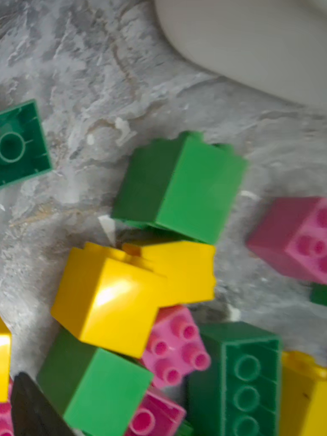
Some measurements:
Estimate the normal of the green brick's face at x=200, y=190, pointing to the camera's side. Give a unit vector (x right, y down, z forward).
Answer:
[0.65, 0.08, -0.76]
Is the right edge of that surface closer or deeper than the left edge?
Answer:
Deeper
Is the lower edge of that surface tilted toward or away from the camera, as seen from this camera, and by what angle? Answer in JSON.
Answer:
{"direction": "away", "degrees": 2}
